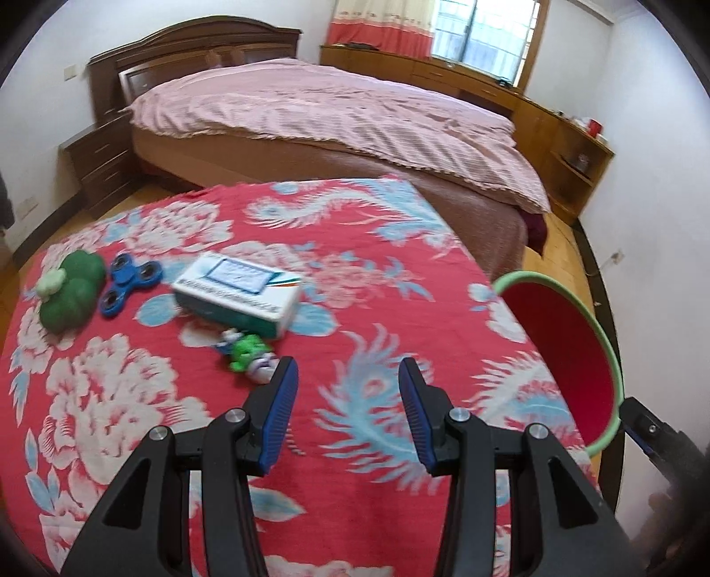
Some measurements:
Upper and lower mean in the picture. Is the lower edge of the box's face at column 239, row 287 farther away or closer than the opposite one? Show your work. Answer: Normal (right, down, forward): (0.17, -0.76, -0.63)
Result: closer
